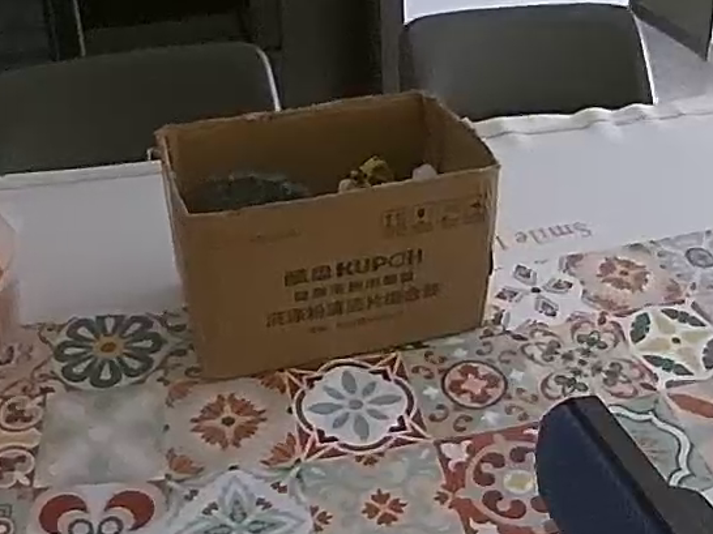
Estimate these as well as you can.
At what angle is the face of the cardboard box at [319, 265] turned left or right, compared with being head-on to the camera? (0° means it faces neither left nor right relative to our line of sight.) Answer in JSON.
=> {"direction": "right", "degrees": 17}
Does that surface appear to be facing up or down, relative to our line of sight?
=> Down.
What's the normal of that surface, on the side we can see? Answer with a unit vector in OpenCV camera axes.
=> x=0.29, y=0.55, z=-0.78
